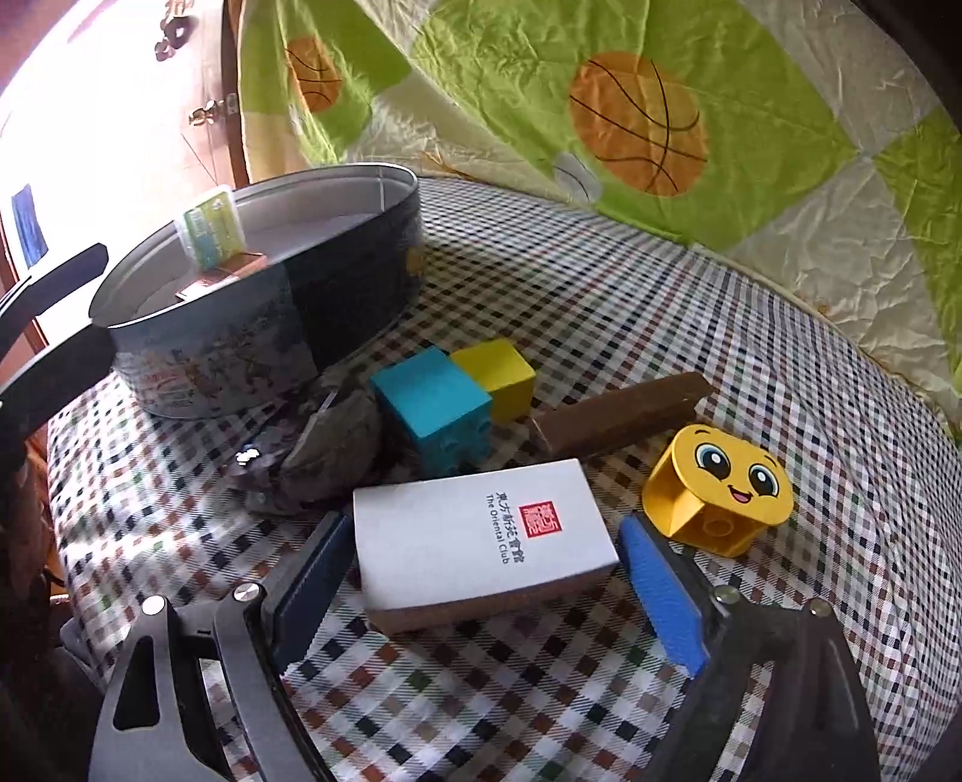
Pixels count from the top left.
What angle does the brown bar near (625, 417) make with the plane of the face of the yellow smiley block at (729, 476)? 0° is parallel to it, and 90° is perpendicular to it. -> 0 degrees.
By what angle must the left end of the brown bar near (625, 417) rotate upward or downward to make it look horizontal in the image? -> Turn it up by 18 degrees.
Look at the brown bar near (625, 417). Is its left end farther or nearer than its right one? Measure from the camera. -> Nearer.
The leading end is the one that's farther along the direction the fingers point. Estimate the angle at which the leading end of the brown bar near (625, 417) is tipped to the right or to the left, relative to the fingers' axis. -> Right by 71 degrees.
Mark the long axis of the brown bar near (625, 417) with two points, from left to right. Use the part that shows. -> (535, 445) and (713, 387)
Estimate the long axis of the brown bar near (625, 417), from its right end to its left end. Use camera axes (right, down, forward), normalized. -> [-0.94, 0.22, -0.27]
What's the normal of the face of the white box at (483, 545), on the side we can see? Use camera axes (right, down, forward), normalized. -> [0.05, -0.68, -0.74]
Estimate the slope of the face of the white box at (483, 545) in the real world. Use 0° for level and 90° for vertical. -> 2 degrees.
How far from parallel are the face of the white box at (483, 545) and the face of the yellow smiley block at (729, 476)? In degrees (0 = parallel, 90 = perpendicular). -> 2 degrees.
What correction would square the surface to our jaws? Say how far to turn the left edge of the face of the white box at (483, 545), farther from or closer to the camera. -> Turn it farther from the camera by 3 degrees.
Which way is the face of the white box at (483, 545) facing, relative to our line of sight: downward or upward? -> Up.
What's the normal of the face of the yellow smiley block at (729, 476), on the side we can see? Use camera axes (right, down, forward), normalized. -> [0.04, -0.70, -0.72]
